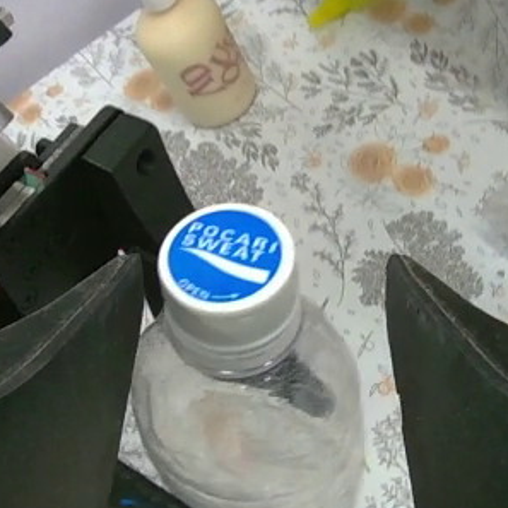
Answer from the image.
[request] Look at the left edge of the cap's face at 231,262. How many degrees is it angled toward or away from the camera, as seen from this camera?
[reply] Away by 6°.
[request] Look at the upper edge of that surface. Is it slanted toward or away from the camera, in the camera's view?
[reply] Away.
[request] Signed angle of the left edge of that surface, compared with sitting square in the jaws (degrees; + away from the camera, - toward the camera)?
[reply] 2
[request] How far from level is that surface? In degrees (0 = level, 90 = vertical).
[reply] 19°.
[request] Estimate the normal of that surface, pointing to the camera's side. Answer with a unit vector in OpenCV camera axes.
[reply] x=-0.06, y=-0.61, z=-0.79
